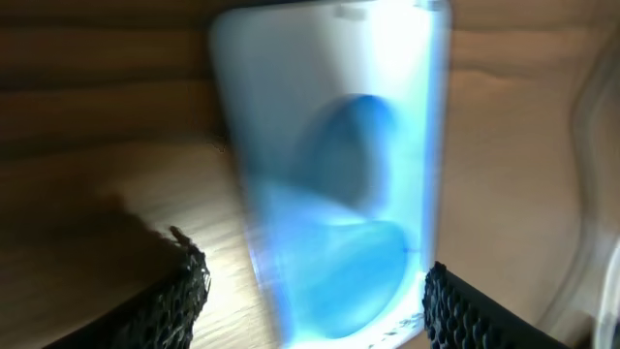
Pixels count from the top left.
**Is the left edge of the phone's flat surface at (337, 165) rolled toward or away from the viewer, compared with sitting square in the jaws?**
toward

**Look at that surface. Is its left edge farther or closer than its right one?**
closer

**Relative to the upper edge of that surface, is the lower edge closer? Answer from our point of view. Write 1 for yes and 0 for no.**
0

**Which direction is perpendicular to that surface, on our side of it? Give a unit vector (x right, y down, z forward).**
[0.47, 0.29, -0.83]

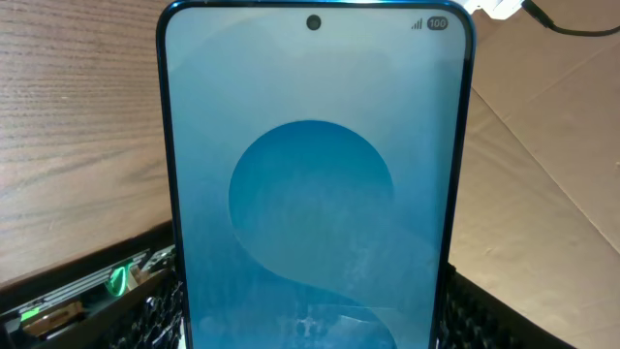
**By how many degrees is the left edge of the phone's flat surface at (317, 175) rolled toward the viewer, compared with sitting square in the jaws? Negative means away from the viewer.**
-2

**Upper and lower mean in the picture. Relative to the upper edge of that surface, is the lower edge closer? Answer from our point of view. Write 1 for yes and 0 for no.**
0

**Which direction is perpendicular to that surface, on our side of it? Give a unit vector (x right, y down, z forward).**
[-0.05, 0.23, -0.97]

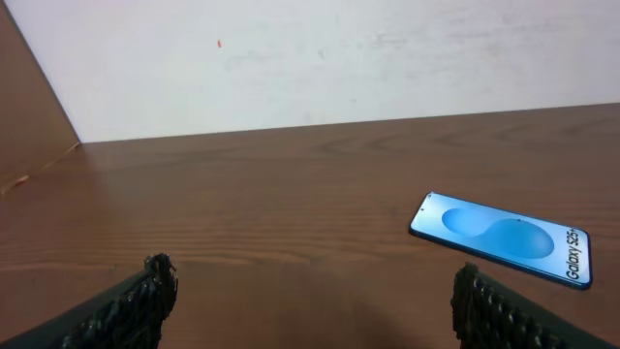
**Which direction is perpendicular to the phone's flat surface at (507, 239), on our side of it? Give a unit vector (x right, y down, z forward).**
[-0.15, -0.80, -0.58]

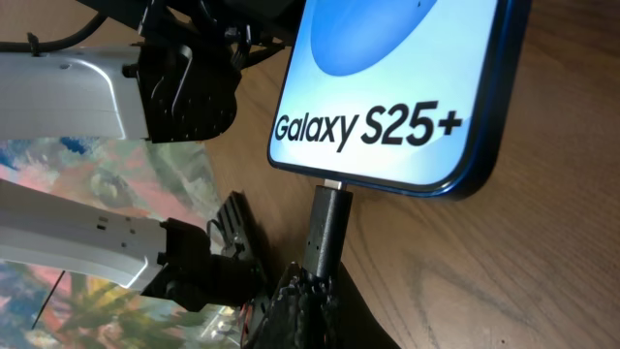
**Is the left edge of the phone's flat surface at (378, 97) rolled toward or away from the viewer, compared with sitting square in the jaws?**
away

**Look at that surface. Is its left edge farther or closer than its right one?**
farther

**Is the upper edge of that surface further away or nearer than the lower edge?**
further away

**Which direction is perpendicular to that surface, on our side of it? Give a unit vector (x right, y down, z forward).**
[-0.76, -0.19, -0.62]

